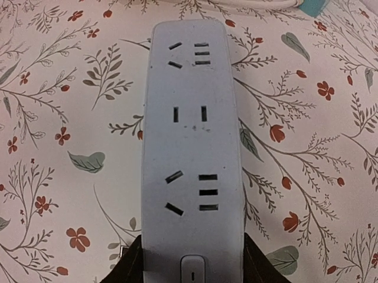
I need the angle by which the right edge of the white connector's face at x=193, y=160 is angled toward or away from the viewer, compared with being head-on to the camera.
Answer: 2° toward
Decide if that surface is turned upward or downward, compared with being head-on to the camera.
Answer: up
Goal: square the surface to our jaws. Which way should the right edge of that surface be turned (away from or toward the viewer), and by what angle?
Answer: turn it 2° away from the viewer
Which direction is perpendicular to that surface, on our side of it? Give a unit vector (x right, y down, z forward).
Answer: (-0.05, -0.26, -0.96)
